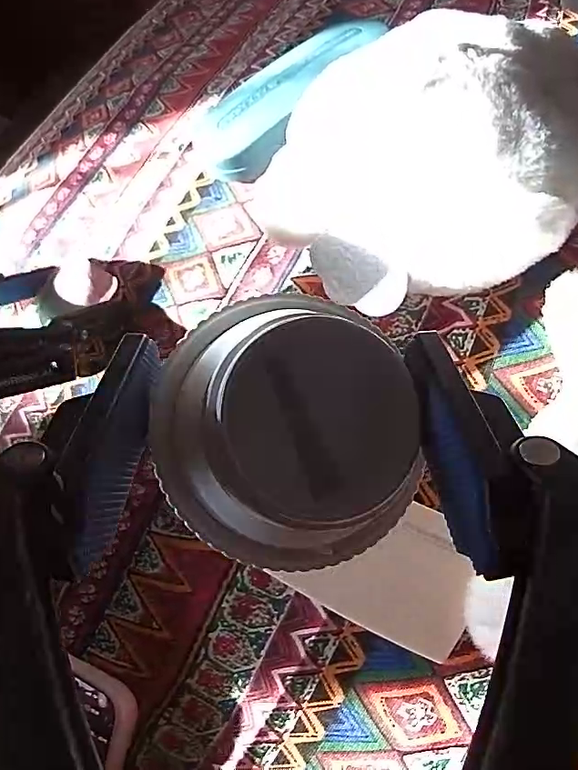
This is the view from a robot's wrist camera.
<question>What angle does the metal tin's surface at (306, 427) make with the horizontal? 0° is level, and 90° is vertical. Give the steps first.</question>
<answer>Normal (right, down, forward): (0.21, -0.13, -0.97)
Up: (-0.32, -0.37, -0.87)
Result: 34 degrees</answer>
